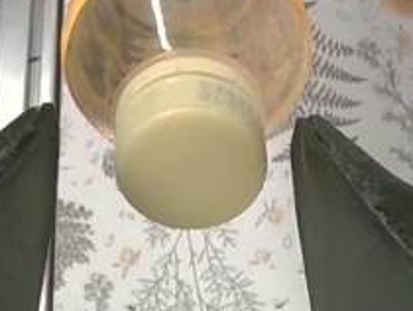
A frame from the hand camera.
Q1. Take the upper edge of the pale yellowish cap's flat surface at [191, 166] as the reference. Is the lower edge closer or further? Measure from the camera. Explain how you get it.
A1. Normal (right, down, forward): (0.08, 0.57, -0.82)
Result: further

